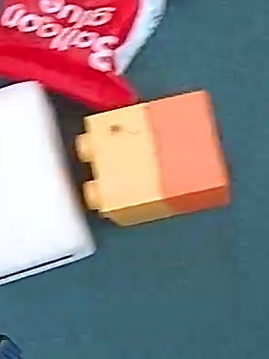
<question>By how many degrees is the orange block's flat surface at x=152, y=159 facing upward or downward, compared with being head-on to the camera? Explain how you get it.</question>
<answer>Normal (right, down, forward): x=-0.14, y=-0.20, z=-0.97
Result: Up by 14°</answer>
